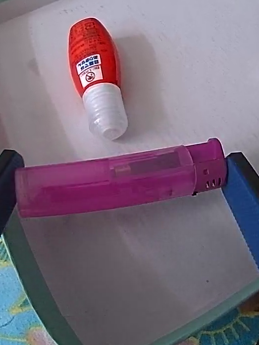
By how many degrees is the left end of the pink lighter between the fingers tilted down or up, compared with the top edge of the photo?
Down by 10 deg

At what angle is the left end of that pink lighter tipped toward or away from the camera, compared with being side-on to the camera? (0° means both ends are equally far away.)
Toward the camera by 7 deg

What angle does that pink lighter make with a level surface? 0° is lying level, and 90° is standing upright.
7 deg

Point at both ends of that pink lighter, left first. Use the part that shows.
[16, 197] and [225, 159]

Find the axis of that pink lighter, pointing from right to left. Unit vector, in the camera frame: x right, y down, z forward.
(-0.97, 0.18, -0.15)

